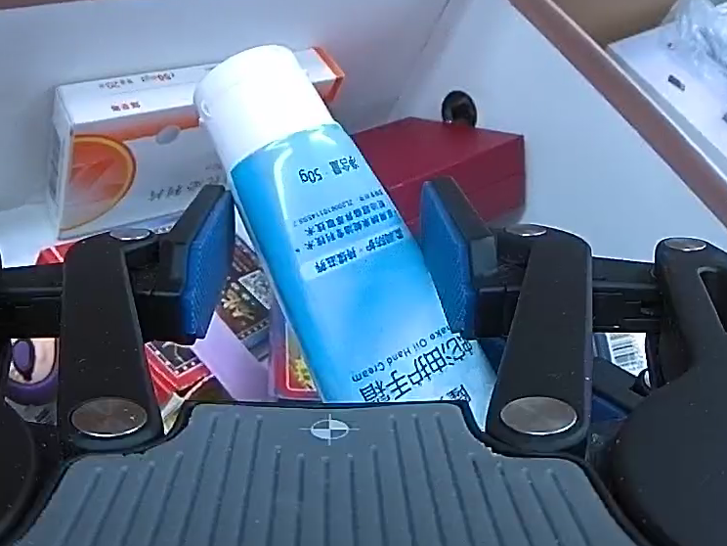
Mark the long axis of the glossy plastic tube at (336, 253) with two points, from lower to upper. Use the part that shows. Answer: (444, 444) and (232, 56)
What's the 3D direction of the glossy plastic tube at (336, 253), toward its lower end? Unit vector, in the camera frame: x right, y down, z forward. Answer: x=0.48, y=0.88, z=-0.02
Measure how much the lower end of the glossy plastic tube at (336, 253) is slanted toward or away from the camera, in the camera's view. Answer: 4 degrees toward the camera
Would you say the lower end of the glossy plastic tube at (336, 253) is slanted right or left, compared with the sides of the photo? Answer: right
